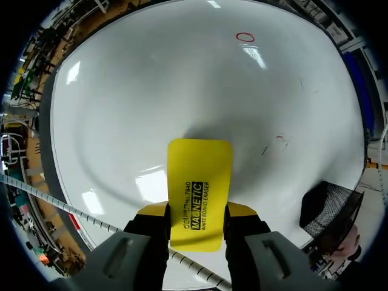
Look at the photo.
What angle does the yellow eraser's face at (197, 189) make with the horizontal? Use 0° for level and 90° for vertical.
7°

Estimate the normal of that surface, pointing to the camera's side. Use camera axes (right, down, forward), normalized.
x=-0.03, y=-0.09, z=-1.00

